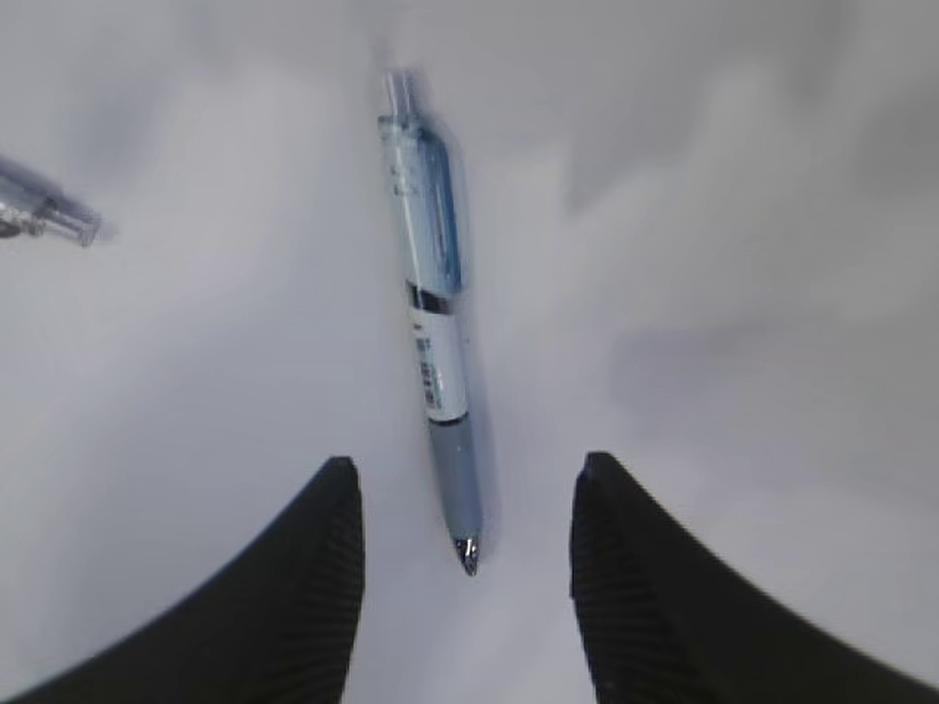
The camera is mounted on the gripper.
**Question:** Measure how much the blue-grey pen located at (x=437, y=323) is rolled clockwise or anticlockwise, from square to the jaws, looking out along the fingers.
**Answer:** 6 deg anticlockwise.

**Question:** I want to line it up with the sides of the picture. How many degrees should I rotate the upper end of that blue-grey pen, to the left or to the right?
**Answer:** Turn it 7 deg to the right.

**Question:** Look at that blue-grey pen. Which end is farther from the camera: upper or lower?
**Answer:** The lower end.

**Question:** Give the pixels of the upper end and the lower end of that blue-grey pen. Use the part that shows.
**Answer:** (x=406, y=70) and (x=468, y=575)

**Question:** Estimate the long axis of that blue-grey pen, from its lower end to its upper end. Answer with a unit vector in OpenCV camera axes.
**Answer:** x=-0.10, y=-0.94, z=-0.32

